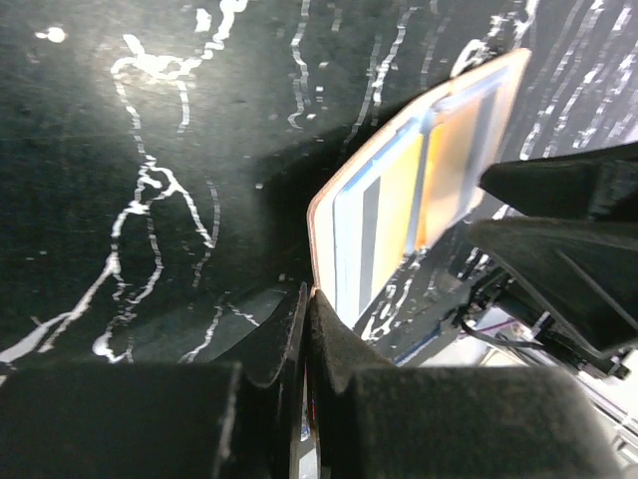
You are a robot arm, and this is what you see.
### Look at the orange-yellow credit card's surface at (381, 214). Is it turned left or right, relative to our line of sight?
Right.

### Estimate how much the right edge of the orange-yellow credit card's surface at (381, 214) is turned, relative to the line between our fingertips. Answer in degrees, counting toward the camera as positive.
-50

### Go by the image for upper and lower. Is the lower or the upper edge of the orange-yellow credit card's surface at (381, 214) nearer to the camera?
The upper edge.

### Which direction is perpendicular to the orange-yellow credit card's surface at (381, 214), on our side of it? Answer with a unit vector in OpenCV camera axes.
[0.77, 0.40, -0.50]

